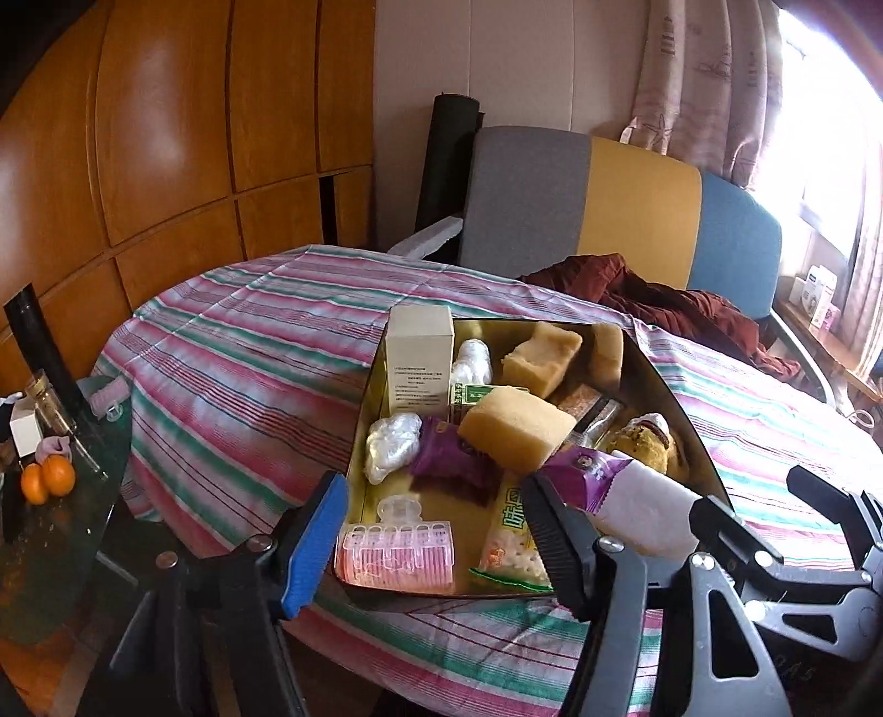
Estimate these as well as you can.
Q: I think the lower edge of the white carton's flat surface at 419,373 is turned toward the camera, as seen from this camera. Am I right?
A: No
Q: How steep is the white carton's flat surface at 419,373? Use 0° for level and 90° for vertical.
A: 86°
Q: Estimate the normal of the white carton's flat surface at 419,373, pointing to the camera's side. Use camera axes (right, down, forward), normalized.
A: x=0.01, y=0.52, z=-0.86
